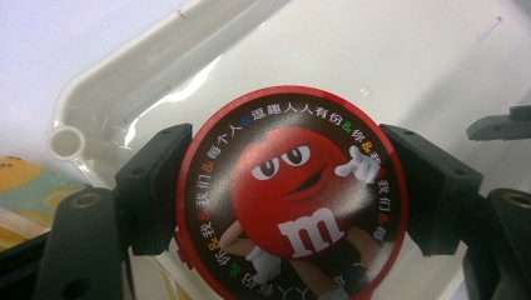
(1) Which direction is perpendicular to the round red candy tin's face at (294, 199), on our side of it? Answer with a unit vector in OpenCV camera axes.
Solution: (0.05, -0.11, -0.99)
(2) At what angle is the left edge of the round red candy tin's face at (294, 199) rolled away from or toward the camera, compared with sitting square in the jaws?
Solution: 3 deg toward the camera.
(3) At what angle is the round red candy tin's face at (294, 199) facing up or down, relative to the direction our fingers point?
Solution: 24 deg up.
